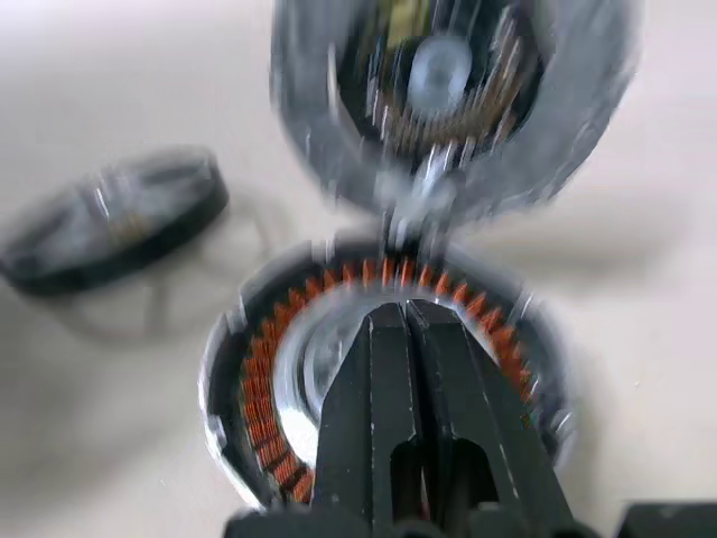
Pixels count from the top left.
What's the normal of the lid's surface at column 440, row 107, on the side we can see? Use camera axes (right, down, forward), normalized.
[-0.09, 0.49, -0.87]

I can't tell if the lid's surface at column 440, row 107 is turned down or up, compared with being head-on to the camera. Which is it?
down

